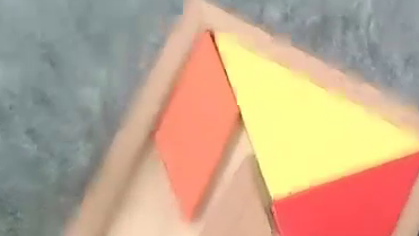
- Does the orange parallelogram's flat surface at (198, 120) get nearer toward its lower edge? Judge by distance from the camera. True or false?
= True
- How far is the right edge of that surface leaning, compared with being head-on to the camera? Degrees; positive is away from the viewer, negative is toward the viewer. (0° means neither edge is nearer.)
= -2
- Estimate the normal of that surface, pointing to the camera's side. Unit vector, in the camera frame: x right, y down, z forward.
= x=-0.02, y=-0.29, z=-0.96
